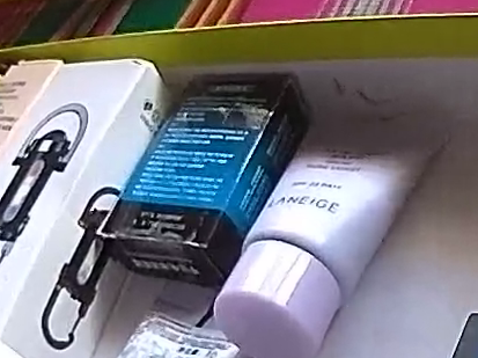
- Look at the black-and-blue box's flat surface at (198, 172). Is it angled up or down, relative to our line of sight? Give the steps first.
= Normal (right, down, forward): [-0.42, -0.62, -0.66]
Result: Up
